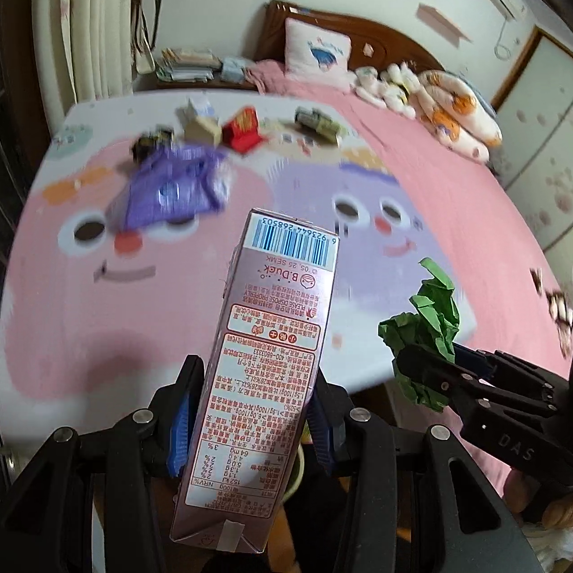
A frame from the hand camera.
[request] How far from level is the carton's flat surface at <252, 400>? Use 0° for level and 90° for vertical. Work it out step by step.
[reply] Normal (right, down, forward): (0.26, -0.29, -0.92)
Up: (0.30, -0.48, -0.82)
Result: 13°
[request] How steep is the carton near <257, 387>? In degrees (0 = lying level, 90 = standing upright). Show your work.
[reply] Ends: upper <288, 214>; lower <217, 553>
Axis, lower to upper (right, down, forward): (0.16, -0.93, 0.33)
Up: (0.30, -0.48, -0.82)
Result: 13°
